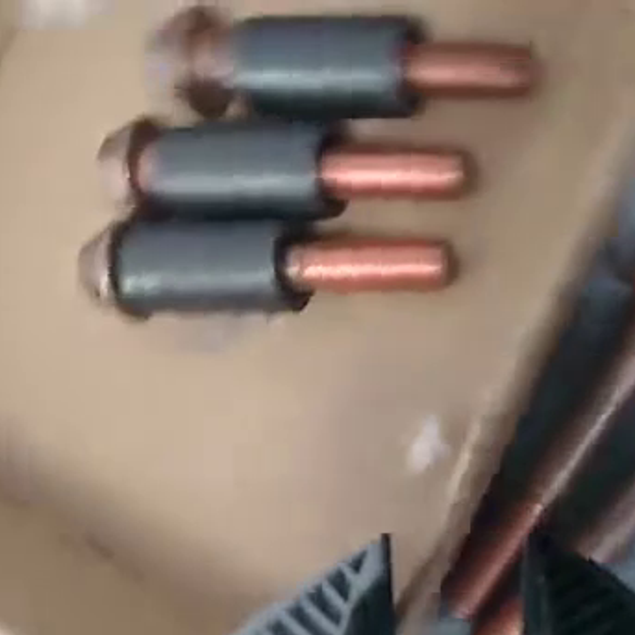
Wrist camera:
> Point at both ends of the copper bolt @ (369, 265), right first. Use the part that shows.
(454, 263) and (281, 267)
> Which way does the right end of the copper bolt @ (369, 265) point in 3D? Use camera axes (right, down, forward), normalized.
(0.92, -0.02, -0.38)
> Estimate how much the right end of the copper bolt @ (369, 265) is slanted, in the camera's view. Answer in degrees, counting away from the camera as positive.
-19
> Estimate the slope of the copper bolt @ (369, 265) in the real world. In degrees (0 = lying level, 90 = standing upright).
5 degrees
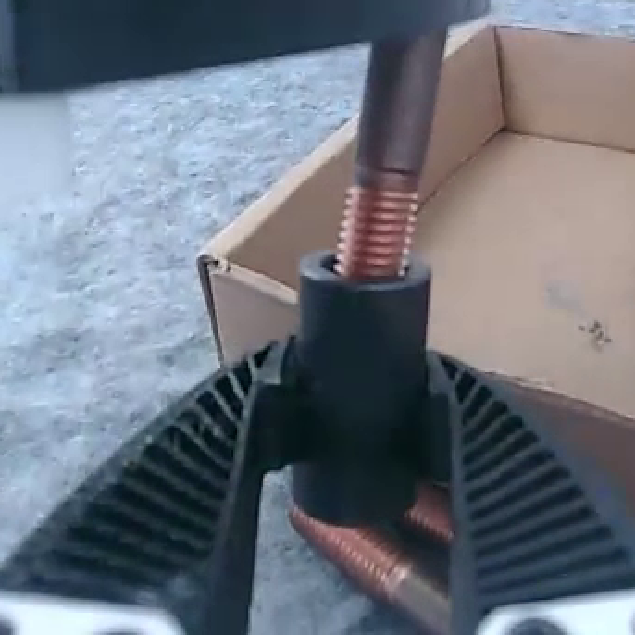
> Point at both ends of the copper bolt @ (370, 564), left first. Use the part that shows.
(289, 513) and (455, 617)
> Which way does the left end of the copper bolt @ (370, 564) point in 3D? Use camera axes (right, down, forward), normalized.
(-0.71, -0.29, 0.64)
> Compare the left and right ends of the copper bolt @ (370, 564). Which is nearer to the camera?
Right
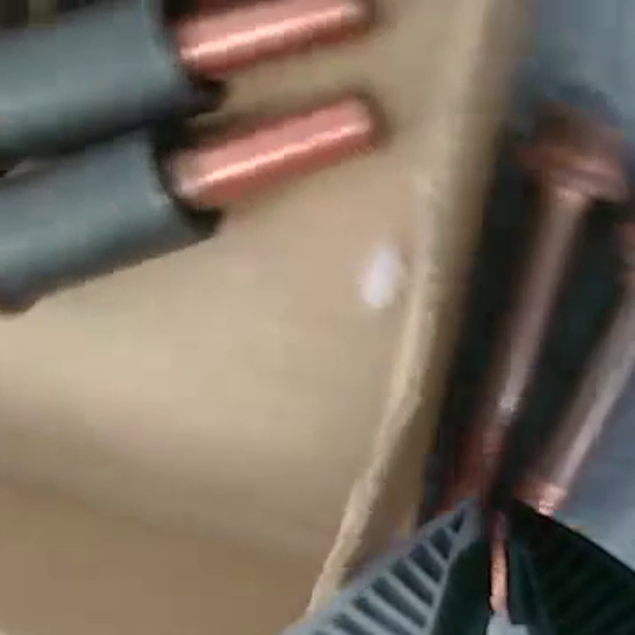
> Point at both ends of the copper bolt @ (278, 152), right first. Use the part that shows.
(378, 115) and (173, 191)
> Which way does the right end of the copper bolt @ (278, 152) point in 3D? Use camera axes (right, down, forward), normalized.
(0.89, -0.35, -0.28)
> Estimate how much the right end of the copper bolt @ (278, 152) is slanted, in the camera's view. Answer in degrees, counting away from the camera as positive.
-15
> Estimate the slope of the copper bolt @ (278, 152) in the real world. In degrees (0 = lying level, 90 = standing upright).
7 degrees
